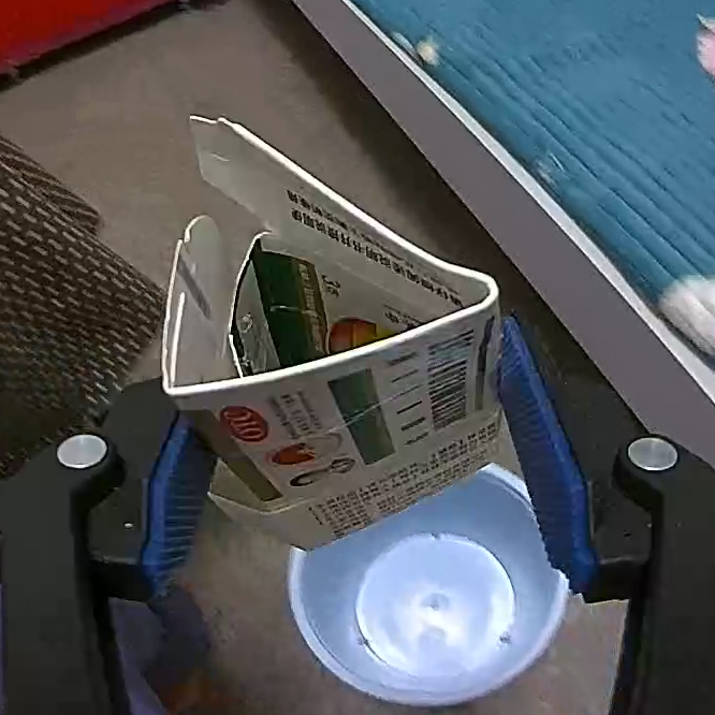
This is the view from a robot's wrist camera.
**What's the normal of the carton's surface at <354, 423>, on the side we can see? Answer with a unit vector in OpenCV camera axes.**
x=0.35, y=0.73, z=-0.58

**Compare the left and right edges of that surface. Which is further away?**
Right.

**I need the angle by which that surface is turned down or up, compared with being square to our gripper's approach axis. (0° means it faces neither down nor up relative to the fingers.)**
20° down.

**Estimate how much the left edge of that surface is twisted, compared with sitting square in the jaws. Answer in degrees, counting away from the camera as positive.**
-21

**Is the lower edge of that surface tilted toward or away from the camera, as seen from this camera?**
Away.

